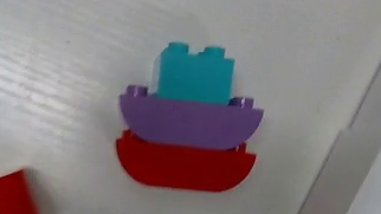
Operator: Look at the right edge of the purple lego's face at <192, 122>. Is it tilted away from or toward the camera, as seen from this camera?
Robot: Away from the camera
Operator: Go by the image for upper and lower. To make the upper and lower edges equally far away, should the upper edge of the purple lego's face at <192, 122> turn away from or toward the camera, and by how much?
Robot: 0 degrees
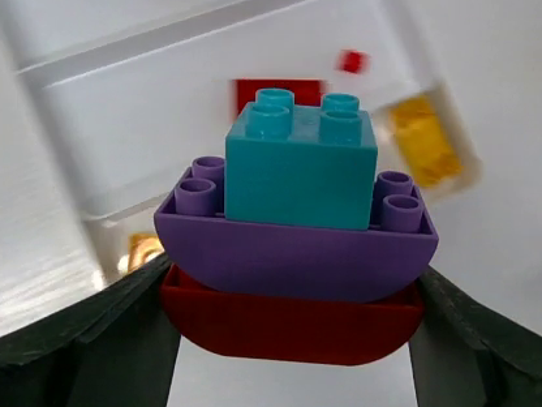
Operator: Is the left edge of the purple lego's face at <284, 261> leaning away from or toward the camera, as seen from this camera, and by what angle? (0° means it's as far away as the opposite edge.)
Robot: Away from the camera by 7 degrees
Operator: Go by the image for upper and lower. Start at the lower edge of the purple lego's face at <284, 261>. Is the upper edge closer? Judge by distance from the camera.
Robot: Yes
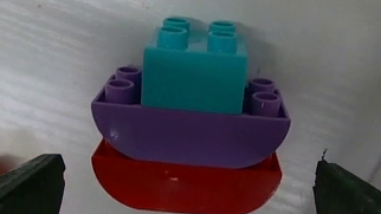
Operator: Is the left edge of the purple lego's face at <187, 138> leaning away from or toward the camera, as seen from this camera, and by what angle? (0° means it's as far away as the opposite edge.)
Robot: Away from the camera by 5 degrees
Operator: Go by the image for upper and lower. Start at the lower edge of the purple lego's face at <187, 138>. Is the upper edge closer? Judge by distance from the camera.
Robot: Yes
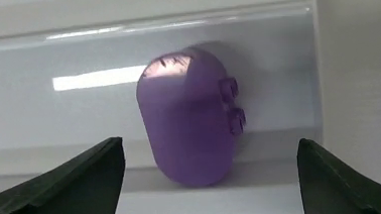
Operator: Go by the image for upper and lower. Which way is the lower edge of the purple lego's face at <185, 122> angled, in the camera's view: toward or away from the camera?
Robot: Away from the camera
